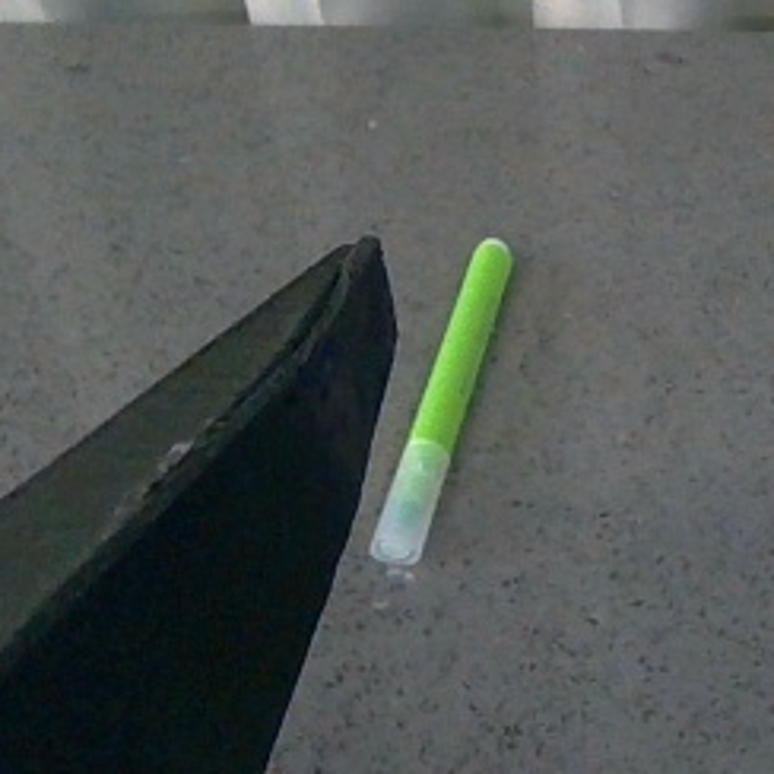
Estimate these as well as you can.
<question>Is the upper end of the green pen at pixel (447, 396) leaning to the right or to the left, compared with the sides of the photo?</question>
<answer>right</answer>
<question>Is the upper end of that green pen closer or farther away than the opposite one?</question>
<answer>farther away</answer>
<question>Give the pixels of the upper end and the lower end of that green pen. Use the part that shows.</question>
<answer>(499, 240) and (391, 564)</answer>
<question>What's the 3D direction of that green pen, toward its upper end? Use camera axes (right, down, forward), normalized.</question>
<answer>[0.26, -0.74, 0.63]</answer>
